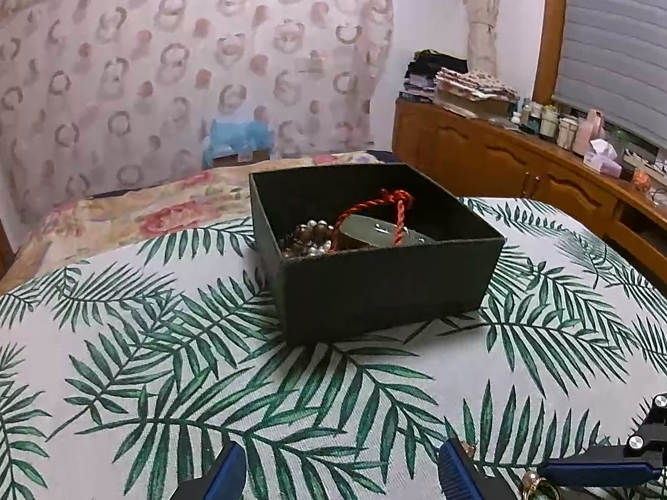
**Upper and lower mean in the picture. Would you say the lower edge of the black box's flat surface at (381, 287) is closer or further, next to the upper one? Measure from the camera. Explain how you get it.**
Normal (right, down, forward): [0.31, 0.52, -0.80]
Result: further

